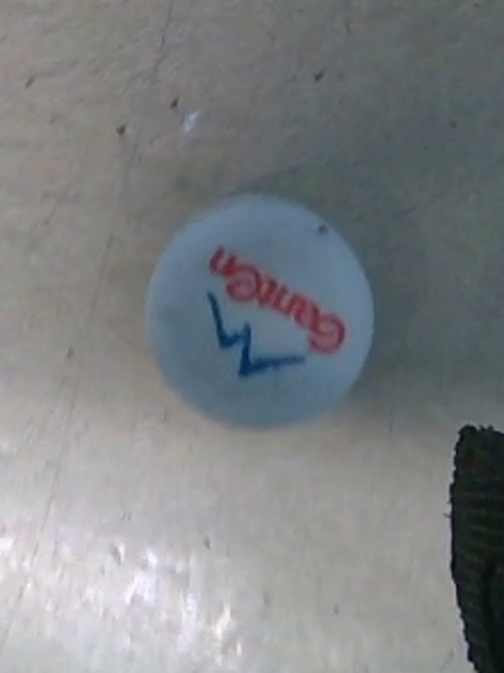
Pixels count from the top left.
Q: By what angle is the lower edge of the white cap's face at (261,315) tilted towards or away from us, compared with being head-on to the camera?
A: away by 12°
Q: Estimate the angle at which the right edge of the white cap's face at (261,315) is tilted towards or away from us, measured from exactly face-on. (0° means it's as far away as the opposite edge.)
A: away by 1°
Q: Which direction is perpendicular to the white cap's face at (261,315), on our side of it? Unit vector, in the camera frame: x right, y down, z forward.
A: x=0.00, y=0.22, z=-0.97
